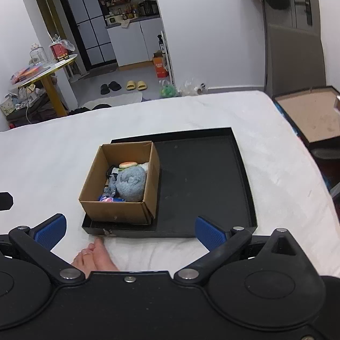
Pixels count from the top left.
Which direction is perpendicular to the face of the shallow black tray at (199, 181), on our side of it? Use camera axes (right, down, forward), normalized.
x=-0.11, y=-0.67, z=-0.73
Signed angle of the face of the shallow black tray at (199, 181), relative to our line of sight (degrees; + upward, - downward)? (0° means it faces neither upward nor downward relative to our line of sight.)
39
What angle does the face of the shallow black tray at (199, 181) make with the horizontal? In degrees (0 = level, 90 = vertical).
1°
